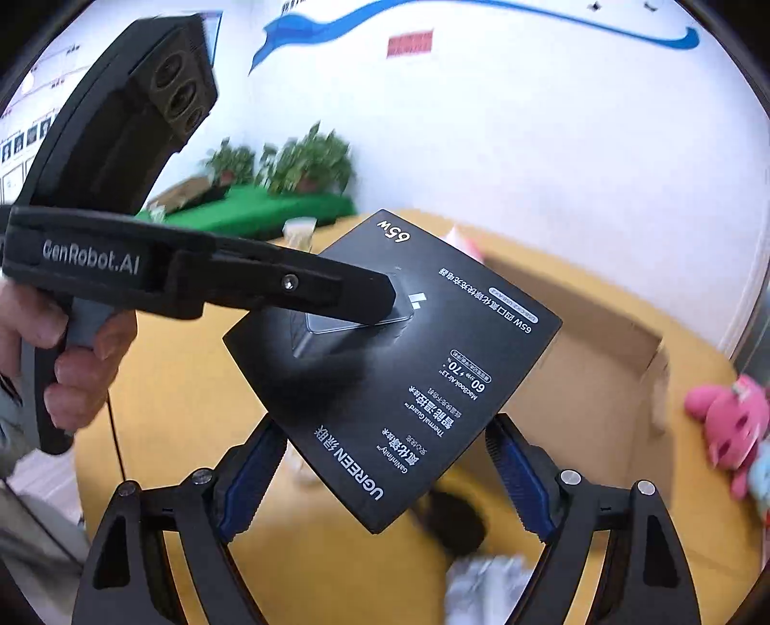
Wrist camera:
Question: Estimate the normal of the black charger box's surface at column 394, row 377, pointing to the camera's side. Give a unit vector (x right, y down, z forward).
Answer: (-0.15, -0.48, -0.86)

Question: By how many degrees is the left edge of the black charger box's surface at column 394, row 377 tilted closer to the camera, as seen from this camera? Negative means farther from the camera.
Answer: -7

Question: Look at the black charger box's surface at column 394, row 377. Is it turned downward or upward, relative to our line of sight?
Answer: upward

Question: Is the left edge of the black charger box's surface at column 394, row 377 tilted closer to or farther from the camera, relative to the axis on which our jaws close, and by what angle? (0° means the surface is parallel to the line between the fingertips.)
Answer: 9° farther from the camera

